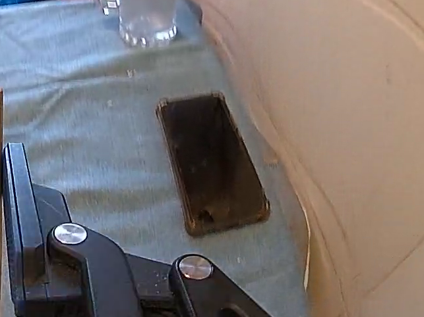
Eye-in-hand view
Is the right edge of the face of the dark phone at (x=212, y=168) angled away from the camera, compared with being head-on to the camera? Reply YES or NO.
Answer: YES
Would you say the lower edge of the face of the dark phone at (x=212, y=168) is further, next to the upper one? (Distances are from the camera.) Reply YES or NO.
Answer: NO
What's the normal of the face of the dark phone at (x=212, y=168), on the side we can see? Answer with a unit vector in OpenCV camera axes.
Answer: (0.12, -0.62, -0.77)
